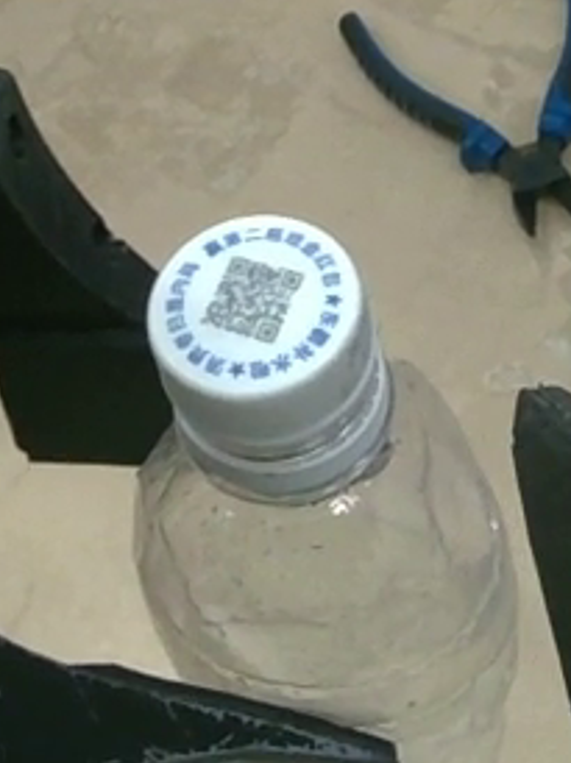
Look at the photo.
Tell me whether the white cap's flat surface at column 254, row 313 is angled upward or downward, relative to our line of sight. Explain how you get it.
Normal (right, down, forward): [-0.26, -0.42, -0.87]
Result: Up
